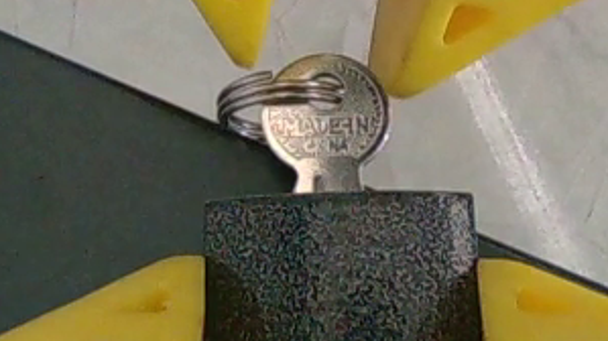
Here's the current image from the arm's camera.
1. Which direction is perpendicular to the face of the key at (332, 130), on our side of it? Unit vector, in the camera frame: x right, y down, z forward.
[0.01, -0.26, -0.96]
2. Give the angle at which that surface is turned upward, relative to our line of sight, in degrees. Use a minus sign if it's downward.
18
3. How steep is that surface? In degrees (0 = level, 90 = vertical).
4 degrees
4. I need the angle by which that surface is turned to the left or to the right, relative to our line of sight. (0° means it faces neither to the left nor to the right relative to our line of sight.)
3 degrees to the right
